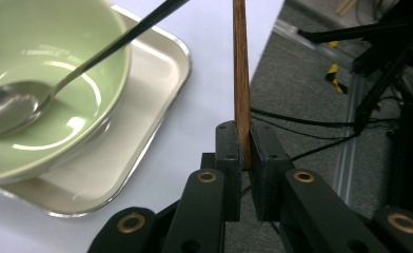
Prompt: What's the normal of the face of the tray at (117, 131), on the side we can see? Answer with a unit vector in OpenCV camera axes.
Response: x=0.21, y=-0.34, z=-0.92

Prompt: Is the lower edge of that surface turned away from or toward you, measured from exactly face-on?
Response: Toward

